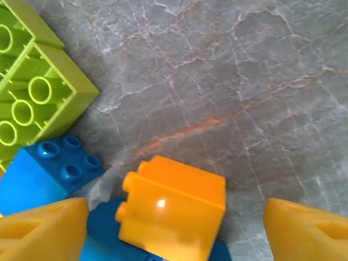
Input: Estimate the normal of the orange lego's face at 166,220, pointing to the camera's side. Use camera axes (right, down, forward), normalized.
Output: x=-0.21, y=0.10, z=-0.97
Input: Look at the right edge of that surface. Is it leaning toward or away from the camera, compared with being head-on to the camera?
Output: toward
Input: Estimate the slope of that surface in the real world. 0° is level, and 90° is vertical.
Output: 4°
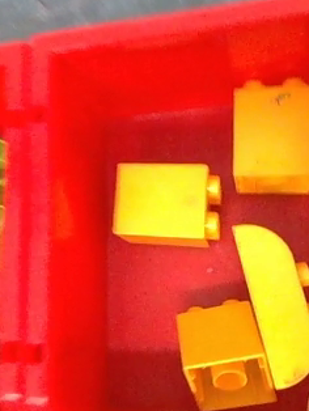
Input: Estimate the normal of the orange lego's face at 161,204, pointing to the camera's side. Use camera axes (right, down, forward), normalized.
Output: x=-0.15, y=-0.16, z=-0.98
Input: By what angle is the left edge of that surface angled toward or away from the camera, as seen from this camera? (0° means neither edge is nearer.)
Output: 8° away
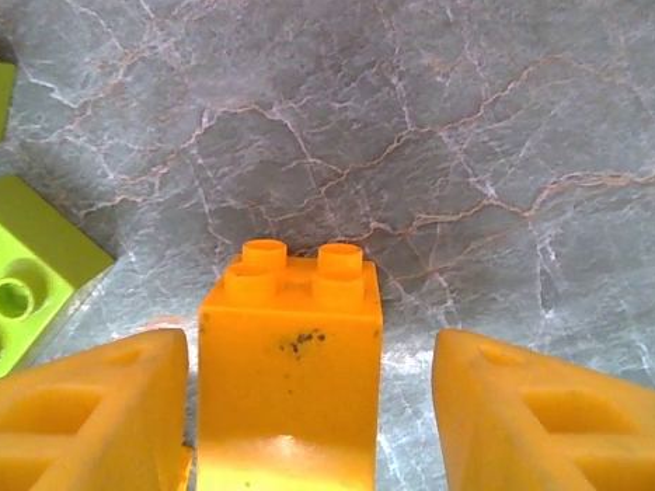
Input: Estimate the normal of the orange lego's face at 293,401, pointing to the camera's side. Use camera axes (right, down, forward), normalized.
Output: x=-0.01, y=0.19, z=-0.98
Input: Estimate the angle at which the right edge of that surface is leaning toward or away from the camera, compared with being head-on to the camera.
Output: 4° toward
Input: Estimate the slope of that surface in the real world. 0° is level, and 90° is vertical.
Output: 5°
